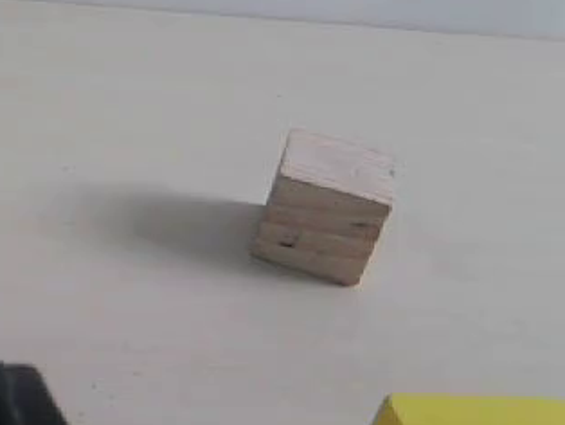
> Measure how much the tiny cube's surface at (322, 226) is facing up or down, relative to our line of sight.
Down by 32 deg
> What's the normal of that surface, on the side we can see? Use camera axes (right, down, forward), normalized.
(-0.11, 0.52, -0.85)
